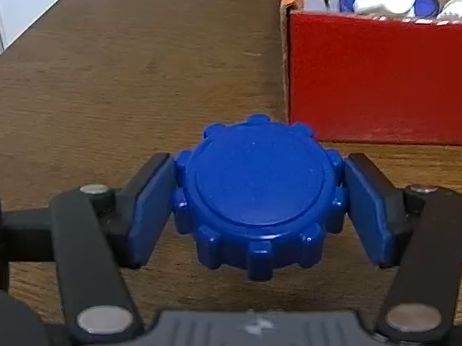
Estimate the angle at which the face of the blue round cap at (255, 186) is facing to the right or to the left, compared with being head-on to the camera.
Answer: 3 degrees left
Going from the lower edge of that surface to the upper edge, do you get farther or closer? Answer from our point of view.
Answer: farther
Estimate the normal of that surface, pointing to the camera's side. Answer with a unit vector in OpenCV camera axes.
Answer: x=-0.08, y=-0.64, z=-0.77
